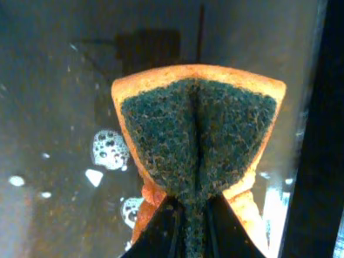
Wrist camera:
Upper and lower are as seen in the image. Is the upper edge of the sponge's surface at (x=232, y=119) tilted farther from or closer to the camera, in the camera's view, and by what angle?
farther from the camera by 12°
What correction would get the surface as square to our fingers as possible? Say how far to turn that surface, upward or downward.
turn it downward by 42°
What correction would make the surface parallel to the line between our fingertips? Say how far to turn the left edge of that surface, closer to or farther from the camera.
turn it farther from the camera by 2°
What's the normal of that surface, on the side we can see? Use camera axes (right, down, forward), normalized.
x=-0.03, y=-0.18, z=-0.98
